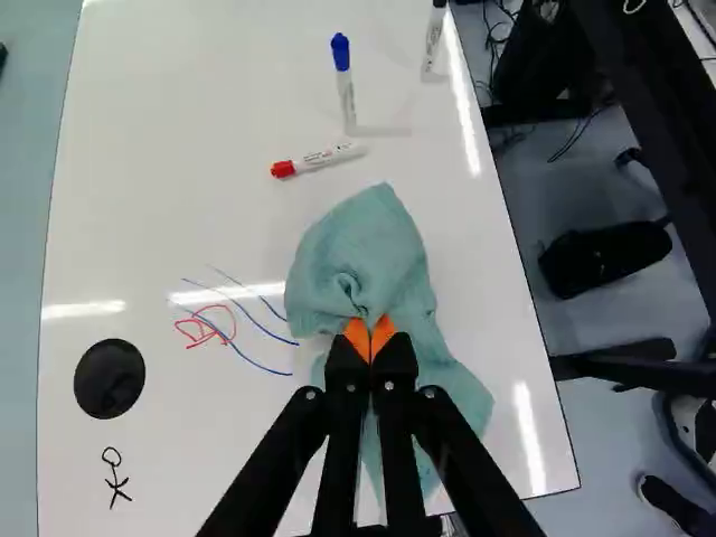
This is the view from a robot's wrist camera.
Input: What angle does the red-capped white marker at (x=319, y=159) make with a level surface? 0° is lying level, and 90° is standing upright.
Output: 1°
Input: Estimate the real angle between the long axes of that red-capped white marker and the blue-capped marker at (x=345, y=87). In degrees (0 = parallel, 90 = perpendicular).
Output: 90°
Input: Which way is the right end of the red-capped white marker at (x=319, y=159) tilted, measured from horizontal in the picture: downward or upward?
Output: up
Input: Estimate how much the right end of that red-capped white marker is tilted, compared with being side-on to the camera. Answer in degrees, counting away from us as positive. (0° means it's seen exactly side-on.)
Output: -1
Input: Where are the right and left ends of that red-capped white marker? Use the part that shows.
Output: (x=365, y=145) and (x=271, y=174)
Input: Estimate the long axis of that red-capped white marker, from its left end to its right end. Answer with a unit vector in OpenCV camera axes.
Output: (0.95, -0.30, 0.01)
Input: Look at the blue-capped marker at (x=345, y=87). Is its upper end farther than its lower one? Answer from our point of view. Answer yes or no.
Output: no
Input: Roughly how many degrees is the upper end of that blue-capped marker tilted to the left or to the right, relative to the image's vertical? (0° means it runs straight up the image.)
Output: left by 7°
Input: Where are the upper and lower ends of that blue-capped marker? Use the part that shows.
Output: (x=338, y=33) and (x=351, y=133)
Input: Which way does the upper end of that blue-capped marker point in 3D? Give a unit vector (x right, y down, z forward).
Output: (-0.07, -0.23, -0.97)
